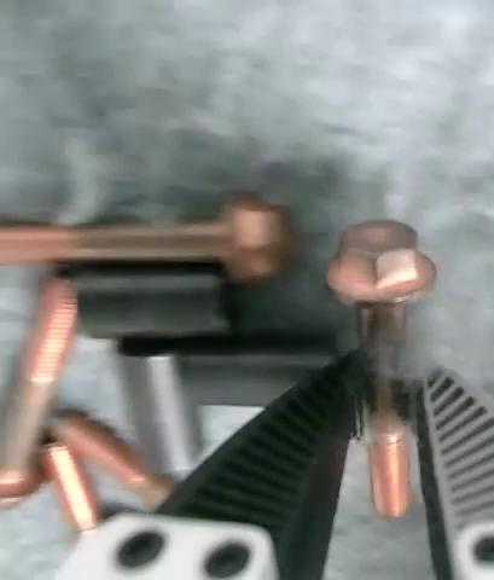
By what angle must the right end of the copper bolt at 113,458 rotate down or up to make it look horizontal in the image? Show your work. Ends: right 165,498; left 59,416
Result: Turn it up by 38 degrees
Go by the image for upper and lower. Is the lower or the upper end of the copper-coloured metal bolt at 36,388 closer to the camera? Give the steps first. Ends: upper 64,279; lower 7,506
Axis, lower to upper (right, down, forward): (0.33, -0.84, -0.44)
Result: The upper end
